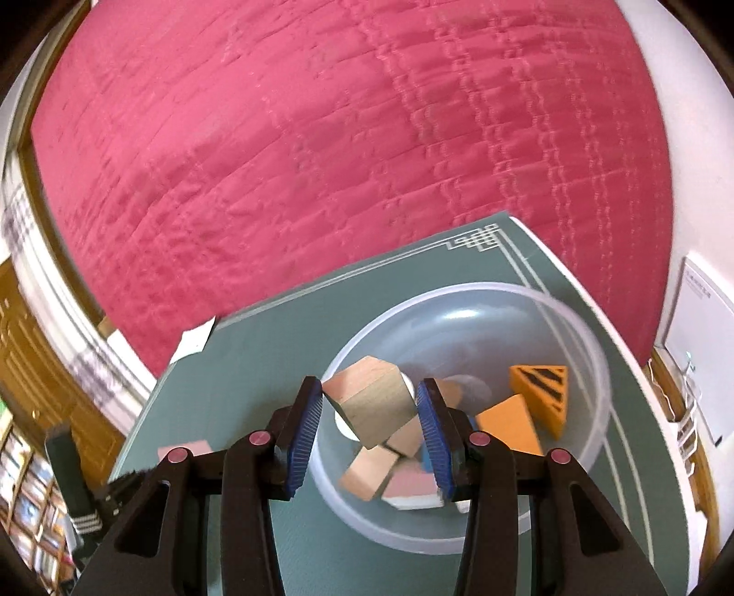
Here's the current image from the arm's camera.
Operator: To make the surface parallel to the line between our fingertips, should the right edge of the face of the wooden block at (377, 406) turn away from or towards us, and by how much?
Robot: turn it towards us by 21°
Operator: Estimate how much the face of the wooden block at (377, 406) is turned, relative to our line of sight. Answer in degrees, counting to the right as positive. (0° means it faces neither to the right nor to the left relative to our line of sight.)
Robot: 25
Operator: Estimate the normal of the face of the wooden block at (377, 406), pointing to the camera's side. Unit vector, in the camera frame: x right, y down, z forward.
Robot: [0.36, -0.01, -0.93]
